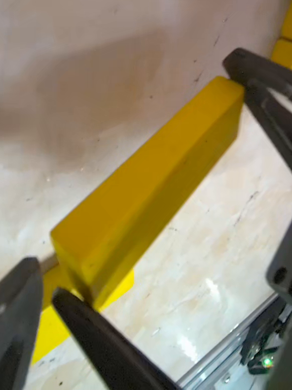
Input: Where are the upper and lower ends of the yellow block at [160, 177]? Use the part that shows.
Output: [241, 86] and [69, 282]
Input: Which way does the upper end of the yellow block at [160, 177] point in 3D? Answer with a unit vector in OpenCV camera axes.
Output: x=0.65, y=-0.67, z=0.36
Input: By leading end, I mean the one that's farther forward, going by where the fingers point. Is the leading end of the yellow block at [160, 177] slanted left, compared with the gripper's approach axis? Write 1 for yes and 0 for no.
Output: 0
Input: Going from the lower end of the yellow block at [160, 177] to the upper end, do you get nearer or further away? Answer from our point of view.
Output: further away
